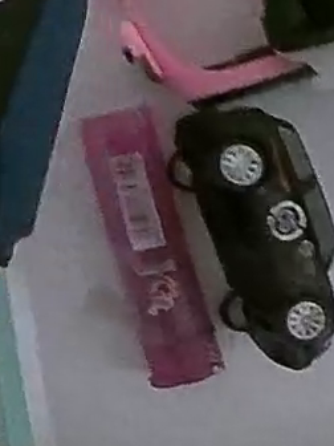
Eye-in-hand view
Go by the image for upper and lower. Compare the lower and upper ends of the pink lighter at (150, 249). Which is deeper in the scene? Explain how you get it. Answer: Ends: upper (109, 112); lower (196, 382)
Axis, lower to upper (right, down, forward): x=-0.27, y=-0.95, z=-0.17
Result: Lower.
